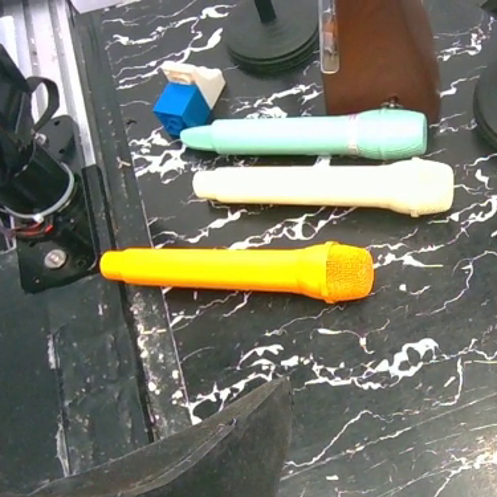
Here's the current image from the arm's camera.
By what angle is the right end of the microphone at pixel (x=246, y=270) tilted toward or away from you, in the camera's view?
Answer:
31 degrees toward.
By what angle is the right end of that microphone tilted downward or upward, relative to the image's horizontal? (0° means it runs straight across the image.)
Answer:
2 degrees down.
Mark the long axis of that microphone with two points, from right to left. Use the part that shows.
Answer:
(x=373, y=275) and (x=100, y=265)
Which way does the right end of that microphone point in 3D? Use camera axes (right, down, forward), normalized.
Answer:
x=0.88, y=0.01, z=-0.48
